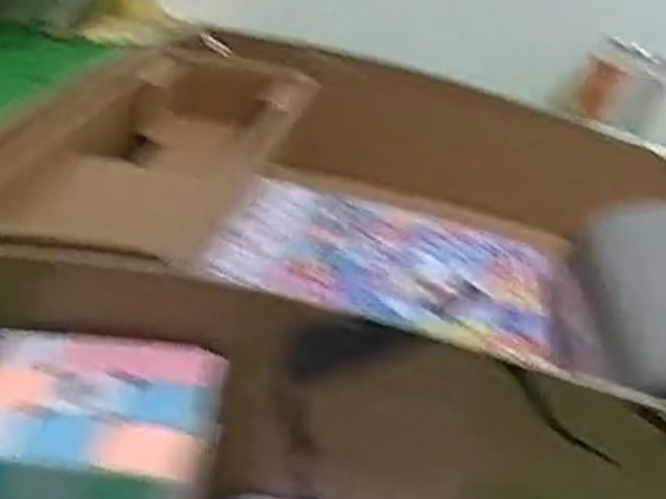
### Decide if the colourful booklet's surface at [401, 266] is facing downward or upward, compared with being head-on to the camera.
up

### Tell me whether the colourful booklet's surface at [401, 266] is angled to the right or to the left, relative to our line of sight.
right

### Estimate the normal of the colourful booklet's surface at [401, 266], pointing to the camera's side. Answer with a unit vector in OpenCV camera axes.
[0.25, -0.89, -0.39]

